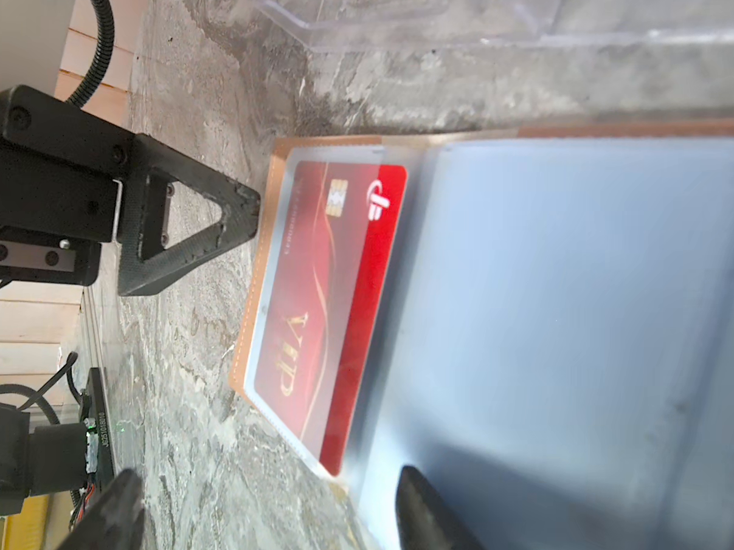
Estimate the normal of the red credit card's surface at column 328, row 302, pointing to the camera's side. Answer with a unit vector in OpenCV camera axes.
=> [-0.70, -0.10, -0.71]
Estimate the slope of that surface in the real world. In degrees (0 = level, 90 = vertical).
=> 1 degree
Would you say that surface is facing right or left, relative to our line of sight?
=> left
